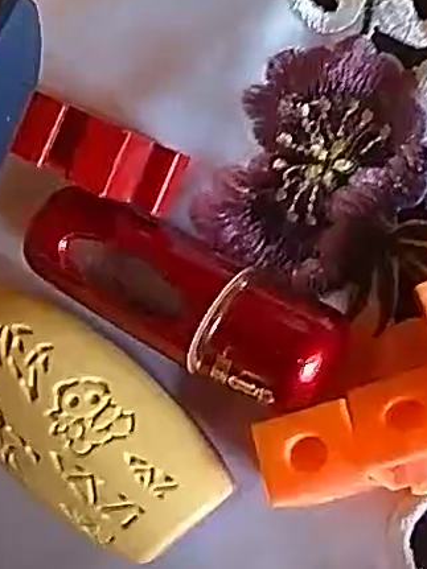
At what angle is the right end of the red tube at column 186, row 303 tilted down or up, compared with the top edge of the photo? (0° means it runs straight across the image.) down by 30°
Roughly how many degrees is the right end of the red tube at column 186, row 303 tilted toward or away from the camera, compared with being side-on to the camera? toward by 18°
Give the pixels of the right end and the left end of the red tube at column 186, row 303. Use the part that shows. column 339, row 383 and column 40, row 209
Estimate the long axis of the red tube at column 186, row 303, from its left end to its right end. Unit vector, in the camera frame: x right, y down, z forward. [0.82, 0.49, -0.29]
